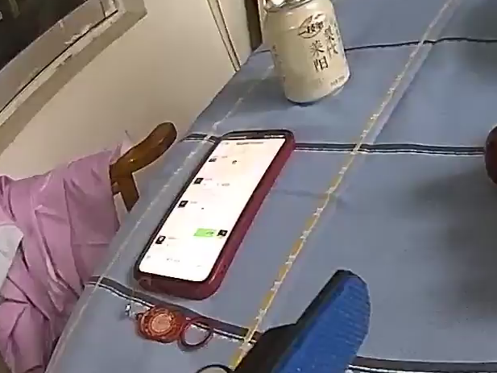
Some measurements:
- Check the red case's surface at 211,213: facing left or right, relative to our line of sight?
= Left.
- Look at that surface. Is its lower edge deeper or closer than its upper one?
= Closer.
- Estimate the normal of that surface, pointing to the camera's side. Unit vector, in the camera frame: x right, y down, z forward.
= (-0.39, -0.75, -0.54)
